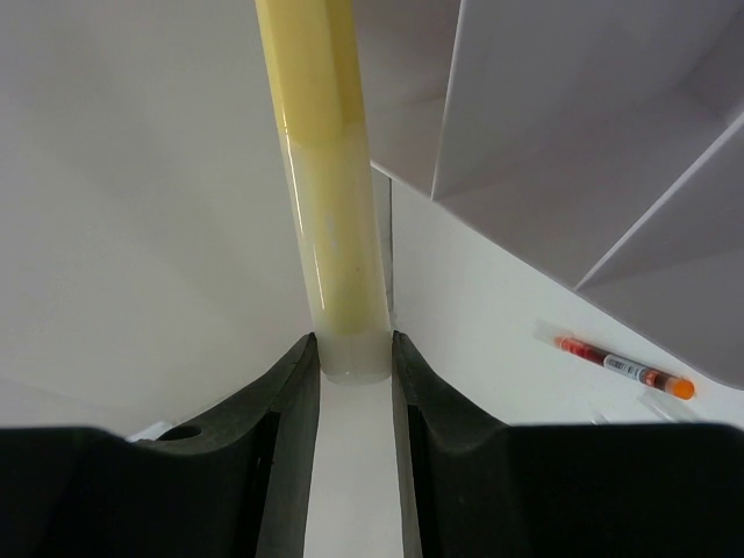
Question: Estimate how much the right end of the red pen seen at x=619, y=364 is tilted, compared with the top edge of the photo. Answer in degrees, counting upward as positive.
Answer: -21

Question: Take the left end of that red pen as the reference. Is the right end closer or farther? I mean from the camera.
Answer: closer

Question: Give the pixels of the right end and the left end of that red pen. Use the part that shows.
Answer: x=694, y=393 and x=554, y=339

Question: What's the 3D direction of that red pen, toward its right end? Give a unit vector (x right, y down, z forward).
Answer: (0.23, 0.11, -0.97)

